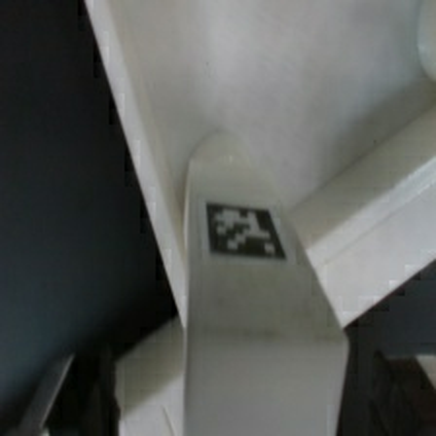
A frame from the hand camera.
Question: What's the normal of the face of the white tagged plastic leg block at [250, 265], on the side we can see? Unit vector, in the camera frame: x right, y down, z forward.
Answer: (0.09, -0.93, -0.36)

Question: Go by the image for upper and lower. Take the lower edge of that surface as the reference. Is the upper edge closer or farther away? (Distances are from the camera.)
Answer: farther away

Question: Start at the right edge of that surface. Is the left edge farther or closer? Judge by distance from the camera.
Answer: closer

